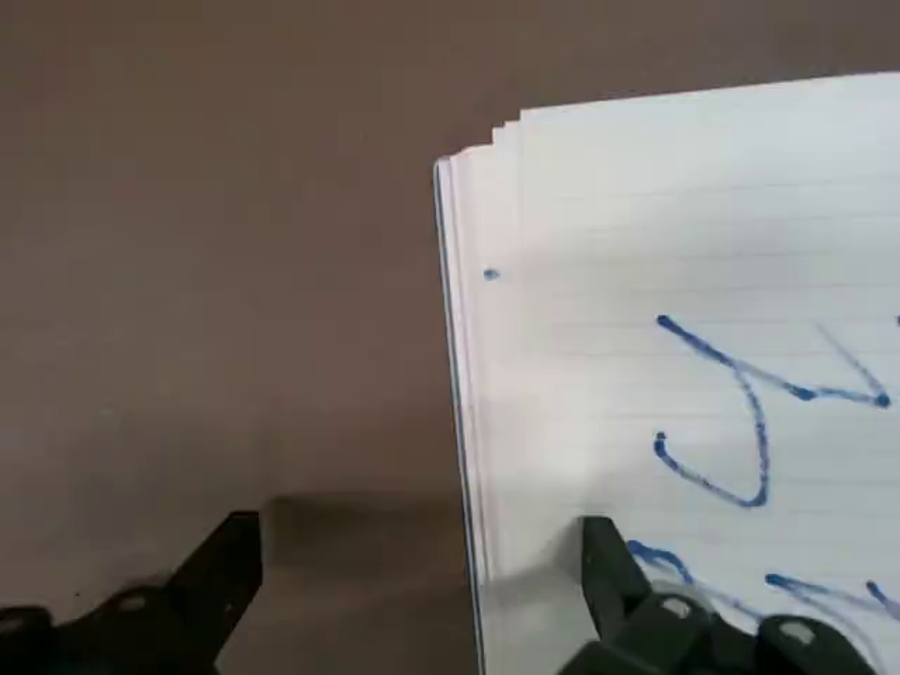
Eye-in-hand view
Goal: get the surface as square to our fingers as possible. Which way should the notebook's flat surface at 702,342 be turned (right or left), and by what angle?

Turn it 6° right.

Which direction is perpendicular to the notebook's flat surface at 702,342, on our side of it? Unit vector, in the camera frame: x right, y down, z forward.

[-0.12, 0.03, -0.99]

